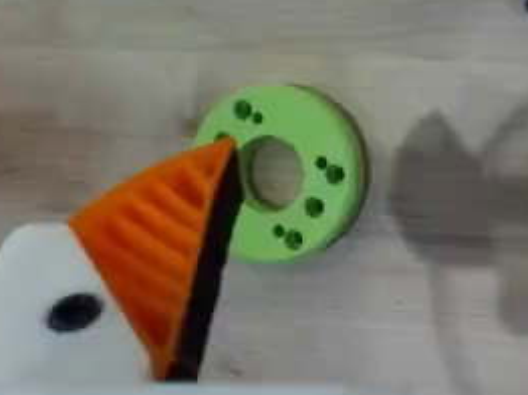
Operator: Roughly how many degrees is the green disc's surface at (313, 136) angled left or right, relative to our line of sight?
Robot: 20° left
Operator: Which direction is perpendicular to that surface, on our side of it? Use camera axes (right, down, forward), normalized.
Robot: x=-0.41, y=0.08, z=-0.91
